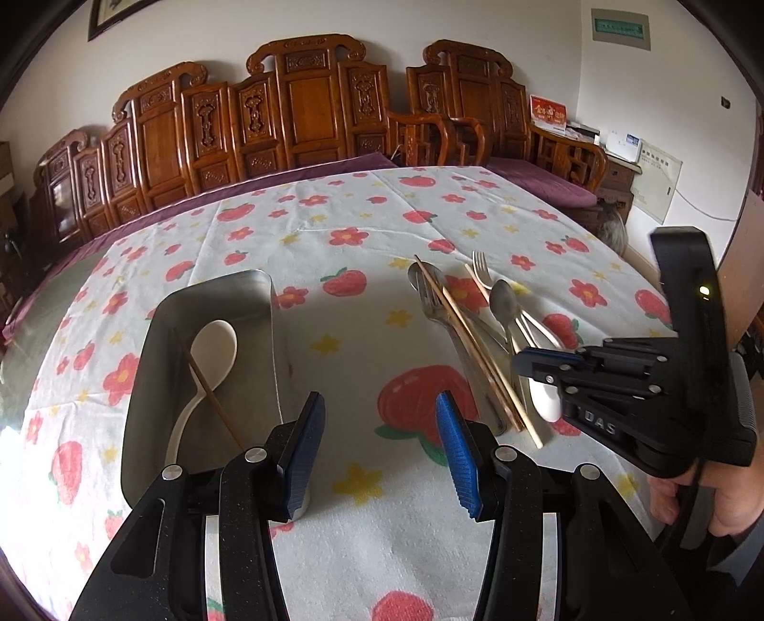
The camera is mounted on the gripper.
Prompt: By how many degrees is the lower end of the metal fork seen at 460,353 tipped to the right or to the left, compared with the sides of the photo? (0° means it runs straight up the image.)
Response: right by 29°

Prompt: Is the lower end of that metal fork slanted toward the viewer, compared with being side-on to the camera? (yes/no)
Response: yes

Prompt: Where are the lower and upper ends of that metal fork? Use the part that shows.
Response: 502,433 and 415,273

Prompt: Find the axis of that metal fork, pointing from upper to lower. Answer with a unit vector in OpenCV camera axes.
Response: [0.27, 0.67, -0.69]

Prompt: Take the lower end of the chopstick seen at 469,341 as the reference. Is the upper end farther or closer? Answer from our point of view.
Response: farther

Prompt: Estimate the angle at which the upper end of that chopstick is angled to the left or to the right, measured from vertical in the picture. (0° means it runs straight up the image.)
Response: left by 31°

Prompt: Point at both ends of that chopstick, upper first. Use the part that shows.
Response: 414,255 and 519,430

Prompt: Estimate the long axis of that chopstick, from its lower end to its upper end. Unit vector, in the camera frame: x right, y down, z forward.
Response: [-0.31, -0.70, 0.64]

